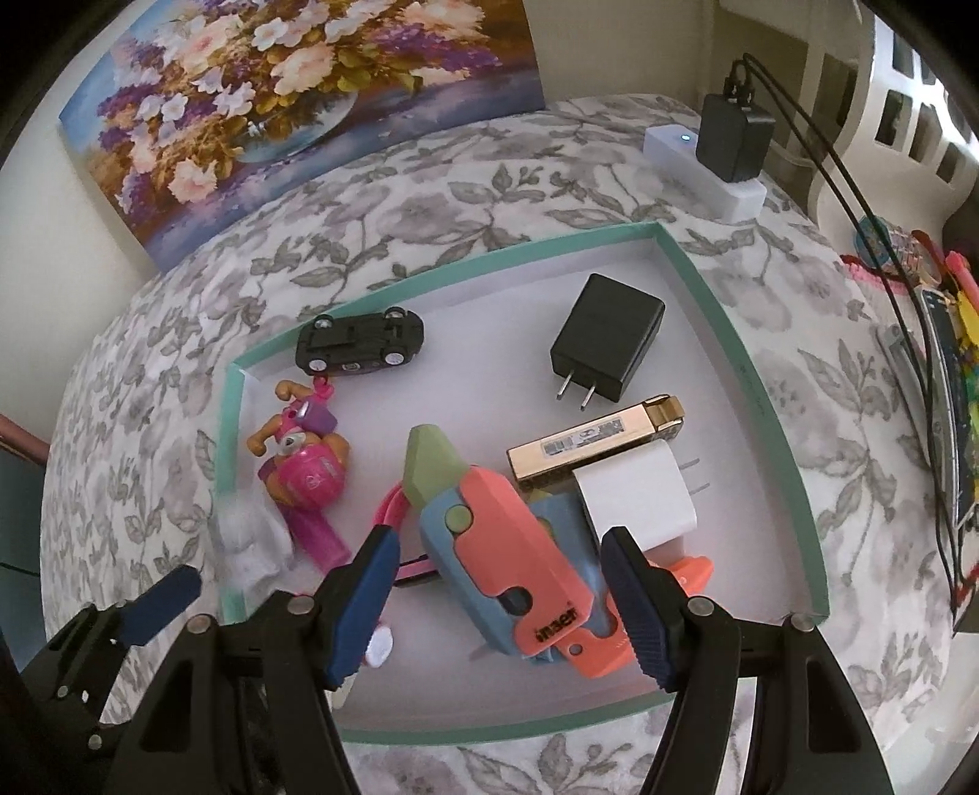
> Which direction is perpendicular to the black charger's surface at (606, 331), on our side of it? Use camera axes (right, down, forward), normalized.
x=-0.25, y=-0.33, z=-0.91
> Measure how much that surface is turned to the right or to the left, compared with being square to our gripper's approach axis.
Left by 16 degrees.
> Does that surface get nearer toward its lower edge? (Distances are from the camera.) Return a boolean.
True
